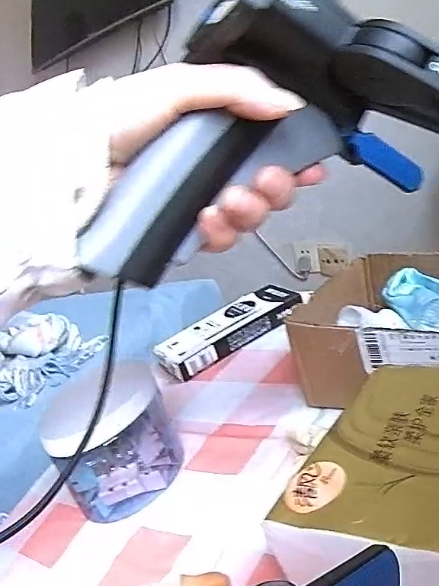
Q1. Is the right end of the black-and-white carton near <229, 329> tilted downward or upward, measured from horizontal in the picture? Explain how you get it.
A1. Ends: right <300, 290>; left <161, 371>
Result: Upward

